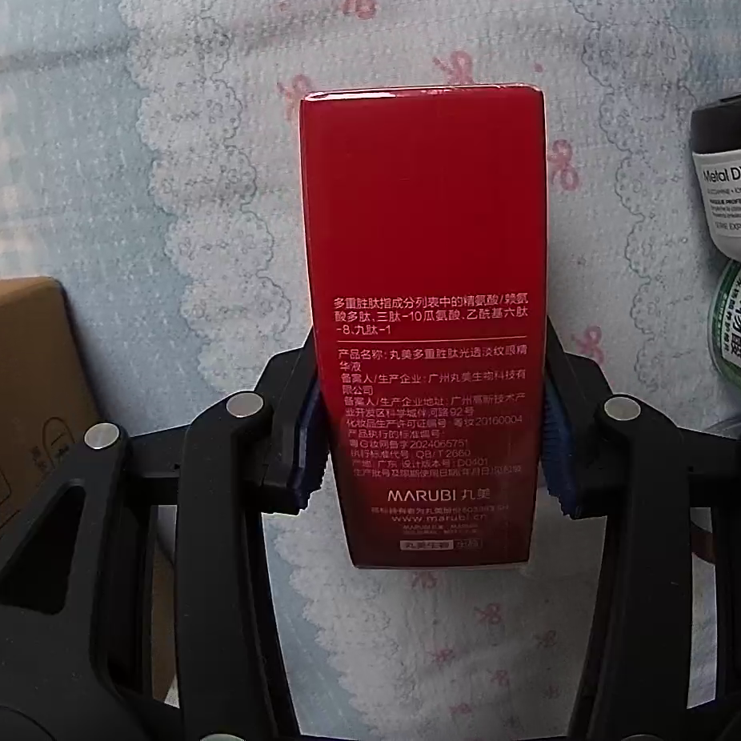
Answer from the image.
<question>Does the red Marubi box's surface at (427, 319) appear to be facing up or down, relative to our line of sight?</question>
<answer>down</answer>
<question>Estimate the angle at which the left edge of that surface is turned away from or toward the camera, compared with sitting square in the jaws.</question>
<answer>away by 1 deg</answer>
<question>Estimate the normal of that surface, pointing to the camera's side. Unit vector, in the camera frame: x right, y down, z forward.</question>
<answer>x=-0.13, y=0.44, z=-0.89</answer>
